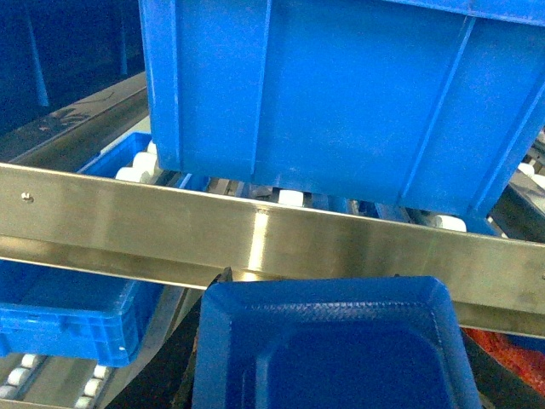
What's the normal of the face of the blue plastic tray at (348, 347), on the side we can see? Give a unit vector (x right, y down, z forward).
x=0.02, y=-0.49, z=-0.87
